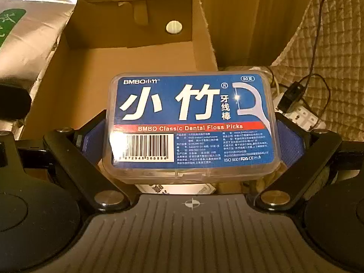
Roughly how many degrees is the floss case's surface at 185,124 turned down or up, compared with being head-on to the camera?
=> Up by 21°
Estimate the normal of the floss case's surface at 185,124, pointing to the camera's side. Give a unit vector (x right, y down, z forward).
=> [-0.02, -0.32, -0.95]
